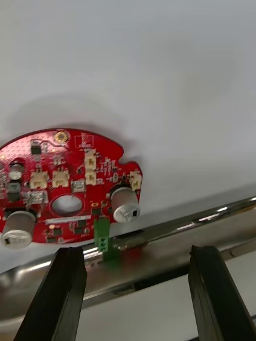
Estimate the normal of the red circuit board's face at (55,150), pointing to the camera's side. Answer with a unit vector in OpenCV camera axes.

[0.17, 0.61, -0.77]

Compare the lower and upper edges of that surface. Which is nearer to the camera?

Upper.

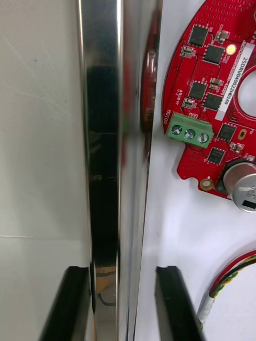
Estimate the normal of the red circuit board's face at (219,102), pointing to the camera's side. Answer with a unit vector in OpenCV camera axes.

[-0.15, 0.33, -0.93]

